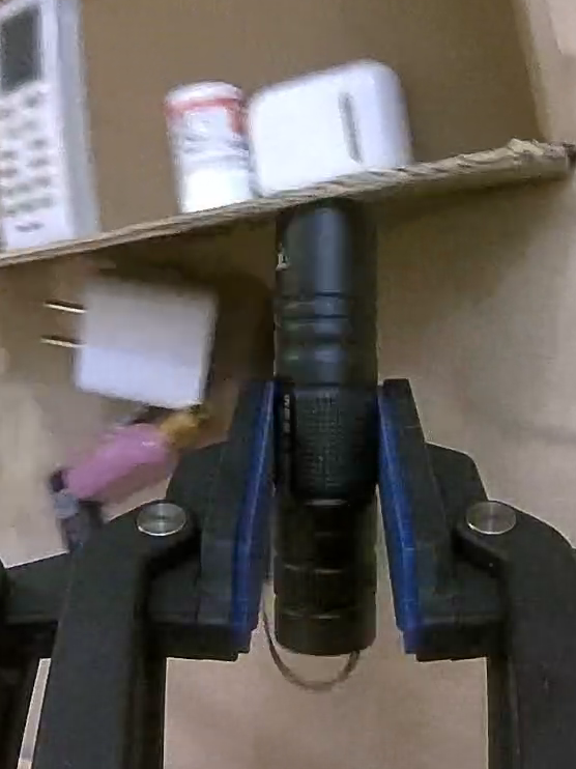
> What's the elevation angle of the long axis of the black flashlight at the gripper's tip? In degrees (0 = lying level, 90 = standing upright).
1°.
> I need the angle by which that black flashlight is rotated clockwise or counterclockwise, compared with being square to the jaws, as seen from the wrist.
Counterclockwise by 1°.
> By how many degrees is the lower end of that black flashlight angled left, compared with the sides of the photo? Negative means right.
0
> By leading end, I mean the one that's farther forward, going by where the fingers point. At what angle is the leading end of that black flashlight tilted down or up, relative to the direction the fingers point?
Up by 59°.
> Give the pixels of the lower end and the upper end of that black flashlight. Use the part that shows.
x=328, y=655 and x=325, y=201
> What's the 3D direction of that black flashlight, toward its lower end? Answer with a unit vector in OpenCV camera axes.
(0.00, 1.00, -0.06)
